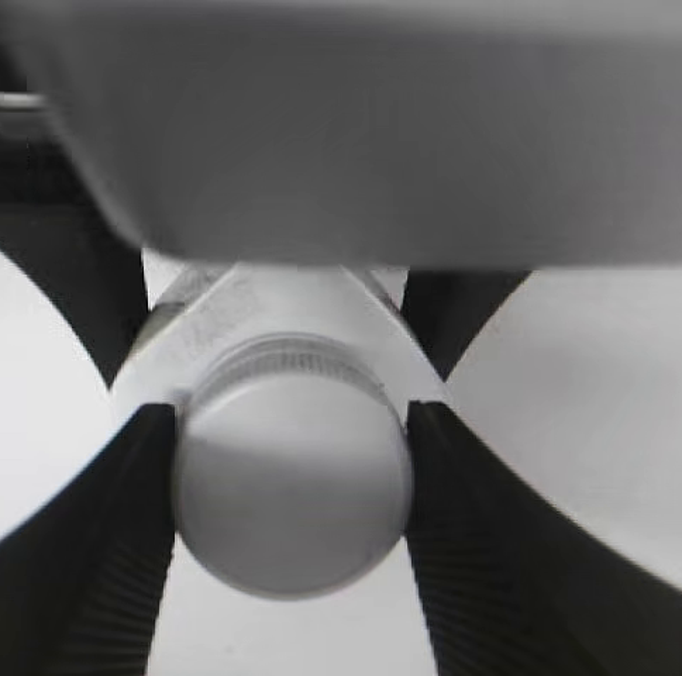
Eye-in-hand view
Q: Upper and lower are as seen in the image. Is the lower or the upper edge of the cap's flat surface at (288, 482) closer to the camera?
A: Upper
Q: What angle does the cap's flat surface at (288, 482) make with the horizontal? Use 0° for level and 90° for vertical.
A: 2 degrees
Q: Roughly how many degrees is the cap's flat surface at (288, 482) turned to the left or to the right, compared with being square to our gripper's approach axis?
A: 1 degree right
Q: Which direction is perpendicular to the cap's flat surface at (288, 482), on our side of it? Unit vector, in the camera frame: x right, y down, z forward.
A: x=0.10, y=0.22, z=-0.97
